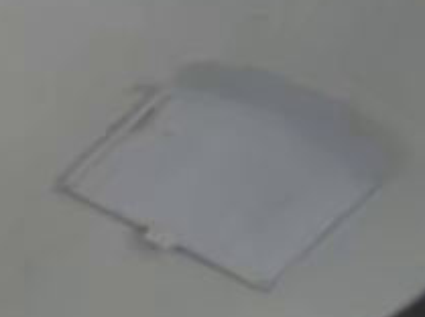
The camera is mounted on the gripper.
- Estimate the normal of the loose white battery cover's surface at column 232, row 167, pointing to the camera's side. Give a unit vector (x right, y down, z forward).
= (0.28, -0.64, -0.72)
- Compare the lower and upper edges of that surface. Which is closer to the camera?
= the lower edge
